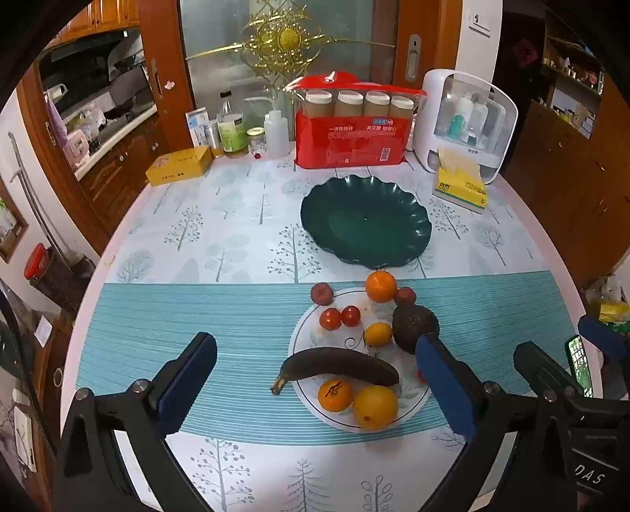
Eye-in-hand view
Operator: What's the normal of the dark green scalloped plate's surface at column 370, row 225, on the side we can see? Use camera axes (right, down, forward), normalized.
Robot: [-0.01, -0.62, -0.78]
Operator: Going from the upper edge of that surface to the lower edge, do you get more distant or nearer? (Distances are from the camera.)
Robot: Nearer.
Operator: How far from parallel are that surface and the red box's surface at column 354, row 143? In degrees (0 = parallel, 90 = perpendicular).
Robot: 83°.
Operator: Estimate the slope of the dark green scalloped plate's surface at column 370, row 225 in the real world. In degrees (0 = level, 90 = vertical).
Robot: 1°.
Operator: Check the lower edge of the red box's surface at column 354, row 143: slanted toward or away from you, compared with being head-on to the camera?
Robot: Away.
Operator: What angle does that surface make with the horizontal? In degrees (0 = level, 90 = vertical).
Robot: 82°.
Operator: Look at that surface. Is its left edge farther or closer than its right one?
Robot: Closer.
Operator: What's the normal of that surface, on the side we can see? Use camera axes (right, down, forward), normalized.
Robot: [0.21, 0.84, -0.51]
